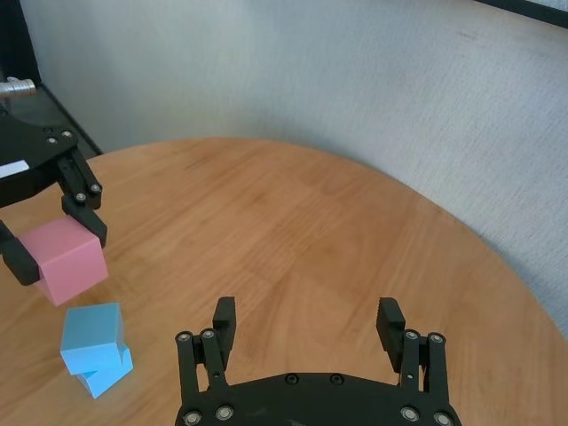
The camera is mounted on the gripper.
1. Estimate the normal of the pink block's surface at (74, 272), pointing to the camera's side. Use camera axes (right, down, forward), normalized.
(0.81, 0.39, -0.44)
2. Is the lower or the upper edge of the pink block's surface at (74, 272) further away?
the lower edge
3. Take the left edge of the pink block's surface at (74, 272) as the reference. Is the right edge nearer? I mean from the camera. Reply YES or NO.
NO
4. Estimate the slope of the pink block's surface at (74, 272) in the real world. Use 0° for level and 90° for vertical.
83°
